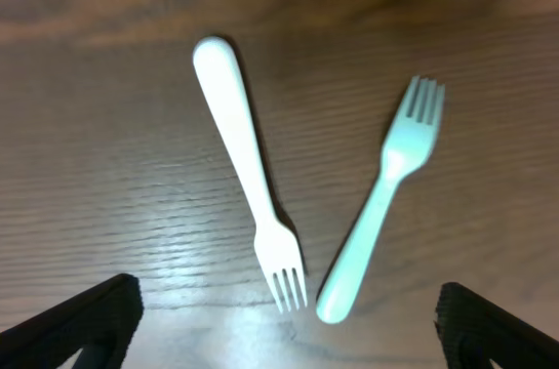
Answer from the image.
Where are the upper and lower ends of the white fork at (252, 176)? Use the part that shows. (206, 38) and (296, 309)
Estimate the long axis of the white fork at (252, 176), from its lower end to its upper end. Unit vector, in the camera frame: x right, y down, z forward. x=-0.29, y=-0.92, z=-0.27
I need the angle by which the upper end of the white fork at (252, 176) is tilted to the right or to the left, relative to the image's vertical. 18° to the left
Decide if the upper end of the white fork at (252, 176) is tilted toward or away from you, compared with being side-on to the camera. toward me
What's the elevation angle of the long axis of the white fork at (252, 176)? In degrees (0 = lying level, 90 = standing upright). 0°
